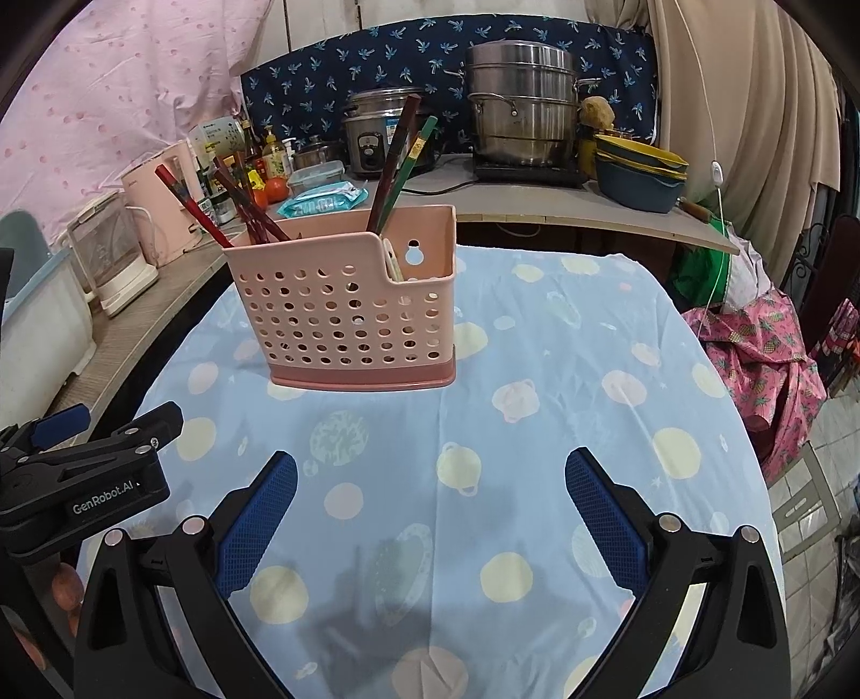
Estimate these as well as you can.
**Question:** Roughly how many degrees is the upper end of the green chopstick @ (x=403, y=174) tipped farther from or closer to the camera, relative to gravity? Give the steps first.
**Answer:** Ends: upper (x=434, y=116); lower (x=376, y=233)
Axis, lower to upper (right, down, forward): x=0.42, y=-0.82, z=-0.38
Up: x=-0.06, y=-0.73, z=-0.68
Result: 16° farther

